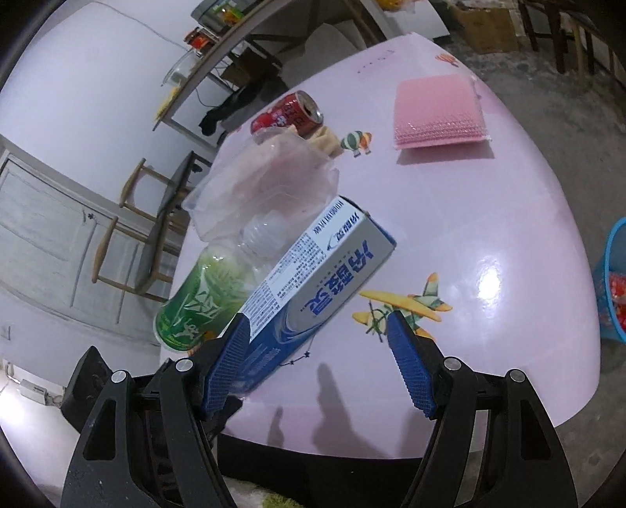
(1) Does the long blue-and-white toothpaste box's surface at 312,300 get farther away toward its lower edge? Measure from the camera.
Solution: yes
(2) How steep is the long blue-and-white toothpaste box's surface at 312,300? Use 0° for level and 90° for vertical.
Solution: 82 deg
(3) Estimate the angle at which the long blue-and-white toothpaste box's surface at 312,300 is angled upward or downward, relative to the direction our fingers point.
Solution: 19 deg downward
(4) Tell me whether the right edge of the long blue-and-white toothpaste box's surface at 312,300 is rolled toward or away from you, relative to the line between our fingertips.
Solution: away from me
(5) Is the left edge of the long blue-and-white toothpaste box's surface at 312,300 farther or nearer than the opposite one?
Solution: nearer
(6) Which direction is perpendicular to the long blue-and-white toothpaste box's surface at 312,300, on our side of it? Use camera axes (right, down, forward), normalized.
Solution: (0.36, 0.51, -0.78)
